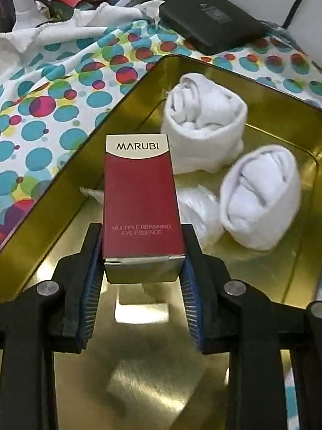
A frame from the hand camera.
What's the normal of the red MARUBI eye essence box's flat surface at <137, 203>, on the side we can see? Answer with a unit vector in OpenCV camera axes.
[0.02, -0.47, -0.88]
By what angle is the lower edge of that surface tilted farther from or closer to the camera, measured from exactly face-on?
Closer by 30 deg.
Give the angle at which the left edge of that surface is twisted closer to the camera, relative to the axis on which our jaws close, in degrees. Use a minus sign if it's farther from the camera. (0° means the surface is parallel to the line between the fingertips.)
-2
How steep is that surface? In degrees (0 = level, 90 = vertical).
2 deg.
